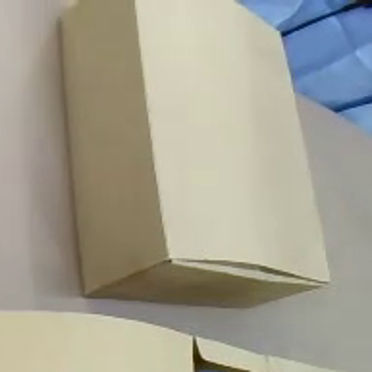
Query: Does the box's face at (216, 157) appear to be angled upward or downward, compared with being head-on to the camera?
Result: Up.
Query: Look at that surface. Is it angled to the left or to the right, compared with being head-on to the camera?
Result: Right.
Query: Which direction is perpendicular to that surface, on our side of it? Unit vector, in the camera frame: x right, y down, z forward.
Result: x=0.69, y=-0.34, z=-0.64
